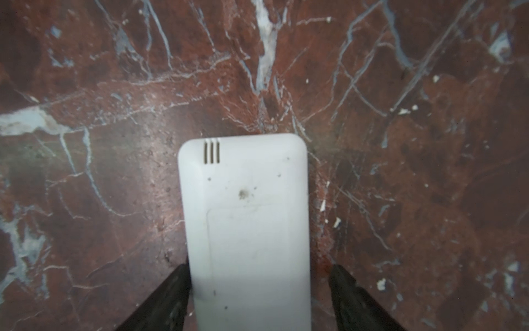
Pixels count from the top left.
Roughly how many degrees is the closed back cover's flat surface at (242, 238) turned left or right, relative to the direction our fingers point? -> 3° right
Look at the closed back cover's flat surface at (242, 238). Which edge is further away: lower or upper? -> the lower edge
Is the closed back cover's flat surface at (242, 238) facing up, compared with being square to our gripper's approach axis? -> yes
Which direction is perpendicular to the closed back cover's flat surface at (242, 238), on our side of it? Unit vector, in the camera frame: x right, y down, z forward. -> (0.09, 0.12, -0.99)
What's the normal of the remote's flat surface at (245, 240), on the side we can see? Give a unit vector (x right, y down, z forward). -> (0.09, 0.12, -0.99)
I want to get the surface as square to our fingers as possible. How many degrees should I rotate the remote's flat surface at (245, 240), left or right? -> turn it 2° left
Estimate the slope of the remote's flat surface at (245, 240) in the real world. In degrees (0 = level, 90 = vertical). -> 2°
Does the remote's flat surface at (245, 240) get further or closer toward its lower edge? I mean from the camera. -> further
